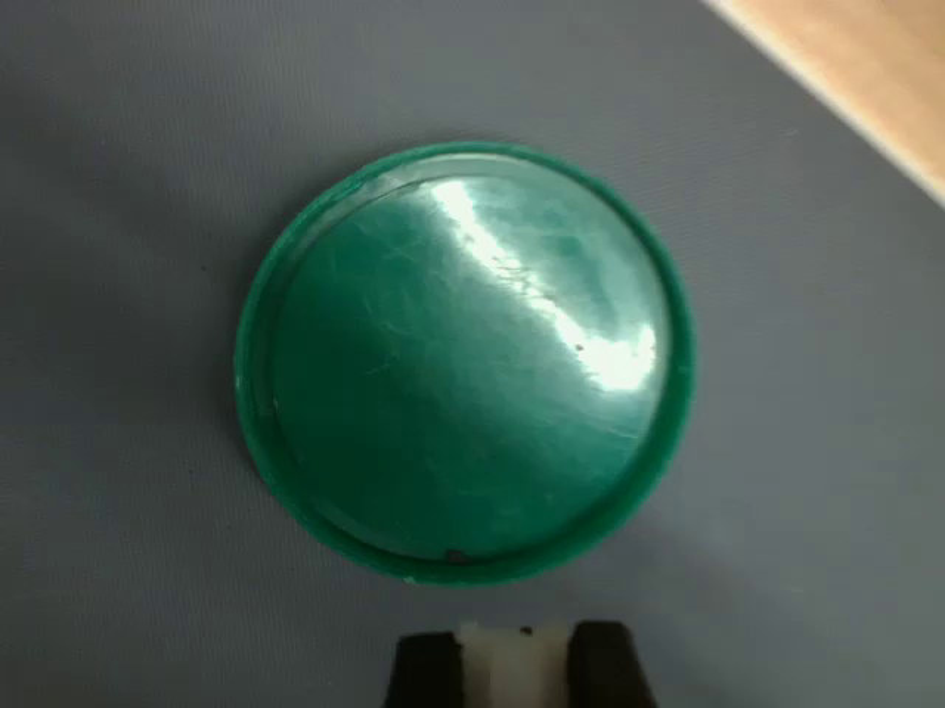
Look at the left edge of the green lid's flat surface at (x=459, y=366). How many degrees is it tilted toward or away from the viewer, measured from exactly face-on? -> 5 degrees toward the viewer.
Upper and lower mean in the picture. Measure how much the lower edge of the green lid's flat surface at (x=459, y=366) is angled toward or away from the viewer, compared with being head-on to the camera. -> 12 degrees away from the viewer.
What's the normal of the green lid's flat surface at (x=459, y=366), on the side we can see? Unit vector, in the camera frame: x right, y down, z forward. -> [0.11, 0.20, -0.97]
